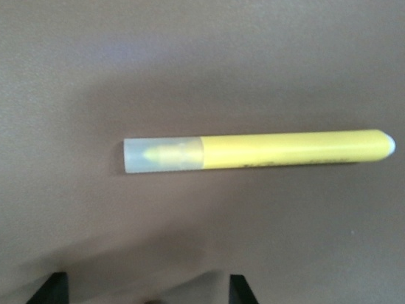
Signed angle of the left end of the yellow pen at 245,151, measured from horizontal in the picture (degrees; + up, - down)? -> -3
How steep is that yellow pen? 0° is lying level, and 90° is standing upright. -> 1°
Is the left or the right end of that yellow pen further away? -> the right end
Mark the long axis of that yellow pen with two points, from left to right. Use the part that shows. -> 124,158 and 395,143
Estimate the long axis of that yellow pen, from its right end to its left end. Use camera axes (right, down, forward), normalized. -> [-0.98, 0.05, -0.22]
